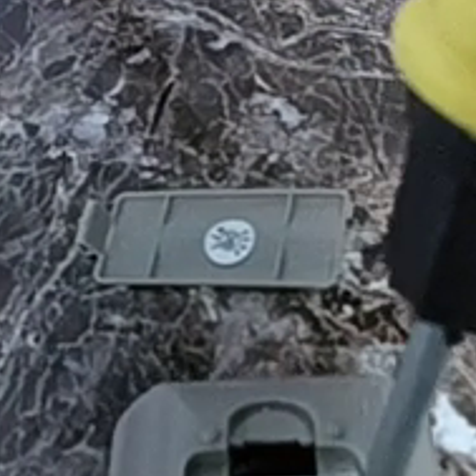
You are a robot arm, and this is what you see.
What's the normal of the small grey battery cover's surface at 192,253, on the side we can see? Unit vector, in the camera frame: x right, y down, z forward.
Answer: (-0.30, -0.51, -0.81)
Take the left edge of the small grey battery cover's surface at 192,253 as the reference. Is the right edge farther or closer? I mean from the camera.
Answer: closer
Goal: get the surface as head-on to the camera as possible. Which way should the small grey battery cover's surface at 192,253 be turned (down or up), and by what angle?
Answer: turn it 32° down
